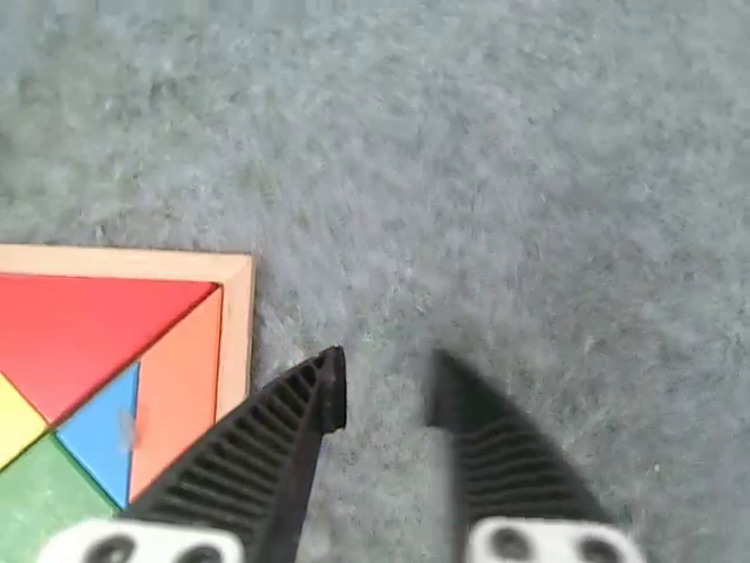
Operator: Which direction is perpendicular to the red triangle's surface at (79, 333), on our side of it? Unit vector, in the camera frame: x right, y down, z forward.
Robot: (0.09, -0.20, -0.98)
